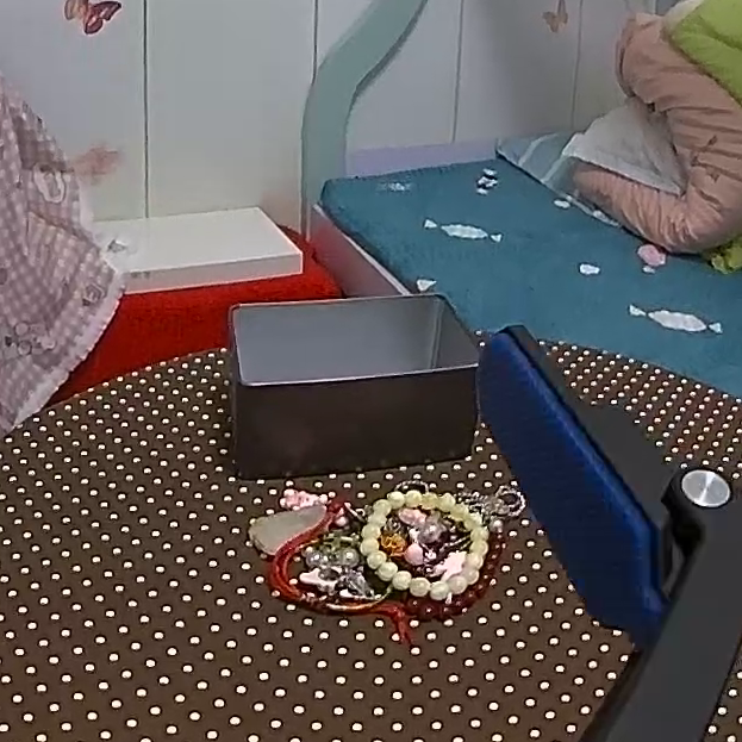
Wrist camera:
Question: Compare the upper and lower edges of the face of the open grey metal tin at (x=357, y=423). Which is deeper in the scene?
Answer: the lower edge

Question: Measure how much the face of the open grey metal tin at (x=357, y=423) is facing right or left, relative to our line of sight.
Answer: 15 deg right

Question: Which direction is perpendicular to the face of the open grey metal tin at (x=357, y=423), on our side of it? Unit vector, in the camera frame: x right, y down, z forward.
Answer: [0.23, 0.54, -0.81]

